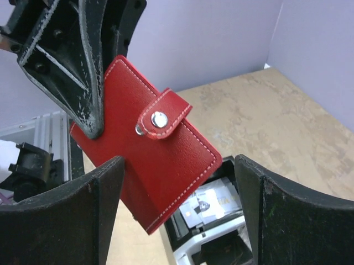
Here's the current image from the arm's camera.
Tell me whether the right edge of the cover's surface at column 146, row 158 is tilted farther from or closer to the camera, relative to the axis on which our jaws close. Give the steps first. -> Normal (right, down, forward): [-0.42, -0.04, -0.91]
Line between the fingertips: [1.00, -0.01, -0.02]
Result: Closer to the camera.
